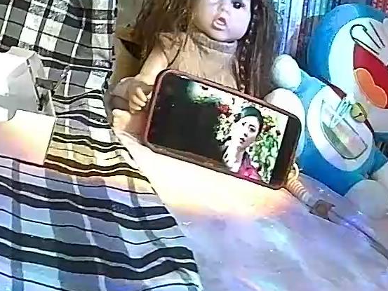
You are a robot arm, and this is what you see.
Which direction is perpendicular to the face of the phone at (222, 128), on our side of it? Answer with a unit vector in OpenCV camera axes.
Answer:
(0.34, 0.17, -0.92)
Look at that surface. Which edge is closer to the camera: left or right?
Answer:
the left edge
